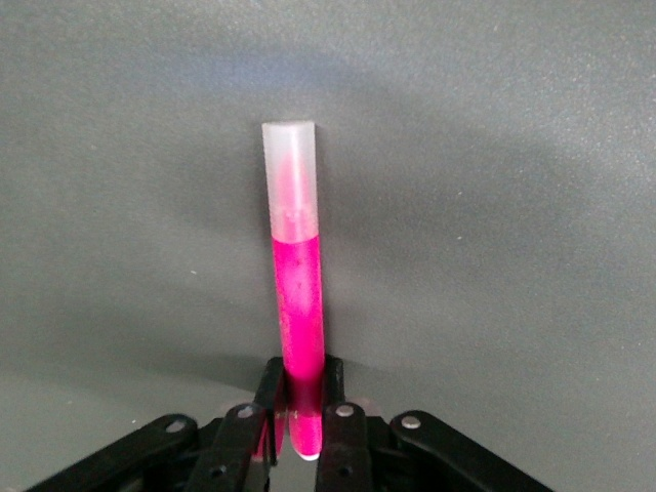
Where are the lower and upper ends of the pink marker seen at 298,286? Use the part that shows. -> 309,459 and 287,122
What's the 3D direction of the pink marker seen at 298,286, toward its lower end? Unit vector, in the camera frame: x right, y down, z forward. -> [0.03, 0.94, 0.35]
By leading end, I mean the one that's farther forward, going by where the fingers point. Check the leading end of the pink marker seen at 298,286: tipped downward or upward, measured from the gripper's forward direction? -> down
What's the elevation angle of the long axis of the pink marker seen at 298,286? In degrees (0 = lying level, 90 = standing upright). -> 2°
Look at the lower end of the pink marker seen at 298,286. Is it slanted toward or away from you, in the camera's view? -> away
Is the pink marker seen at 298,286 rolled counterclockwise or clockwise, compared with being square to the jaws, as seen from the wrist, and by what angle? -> 0°
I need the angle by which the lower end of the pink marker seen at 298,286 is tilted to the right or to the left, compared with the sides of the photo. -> right by 4°
